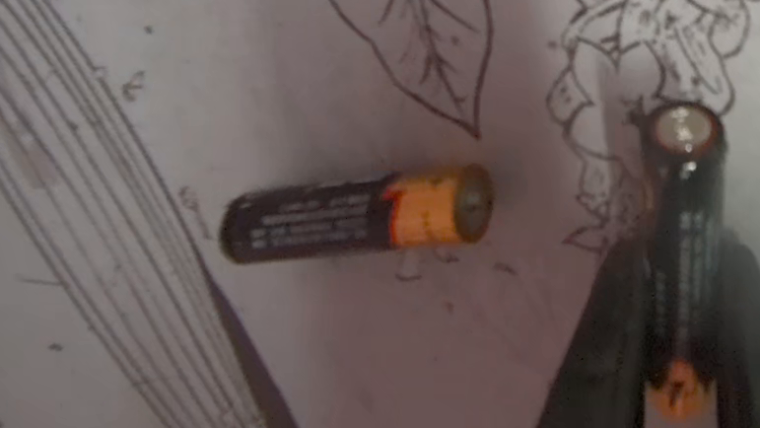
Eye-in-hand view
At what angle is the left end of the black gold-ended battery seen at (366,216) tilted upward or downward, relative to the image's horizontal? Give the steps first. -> Ends: left (220,230); right (493,203)
Result: 6 degrees down.
